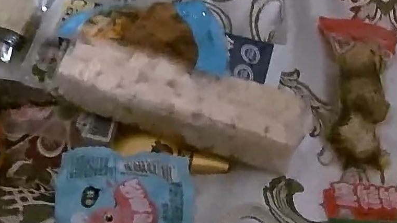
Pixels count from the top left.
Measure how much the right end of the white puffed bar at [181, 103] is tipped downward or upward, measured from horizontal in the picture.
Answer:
18° downward
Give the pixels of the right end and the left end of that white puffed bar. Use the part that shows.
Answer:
[302, 144] and [58, 66]
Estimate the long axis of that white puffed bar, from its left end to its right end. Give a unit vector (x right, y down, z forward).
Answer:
x=0.95, y=0.30, z=0.01
